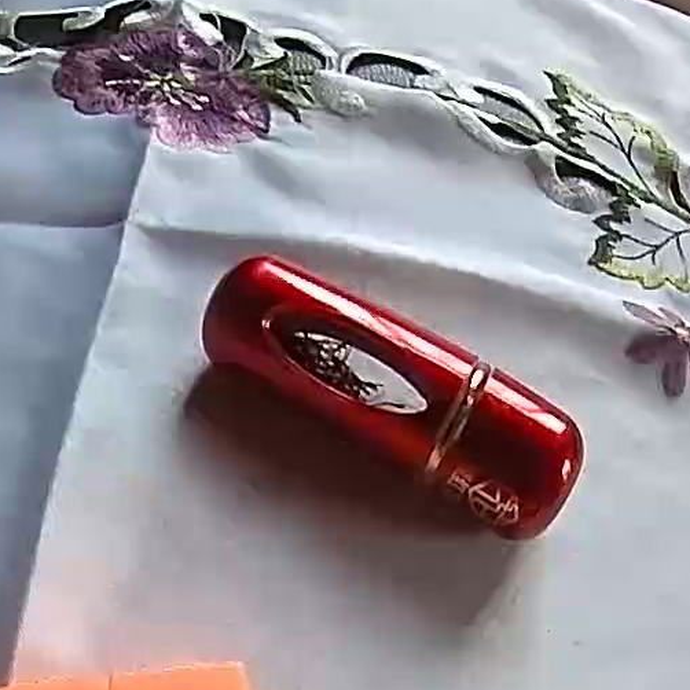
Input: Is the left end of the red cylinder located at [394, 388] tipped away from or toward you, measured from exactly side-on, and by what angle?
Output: 9 degrees away
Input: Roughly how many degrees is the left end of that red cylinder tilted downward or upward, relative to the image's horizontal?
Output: 32 degrees up
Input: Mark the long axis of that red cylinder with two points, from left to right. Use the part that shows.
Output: [216, 286] and [564, 502]
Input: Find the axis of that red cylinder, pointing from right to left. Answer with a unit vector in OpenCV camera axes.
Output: (-0.85, -0.48, 0.22)
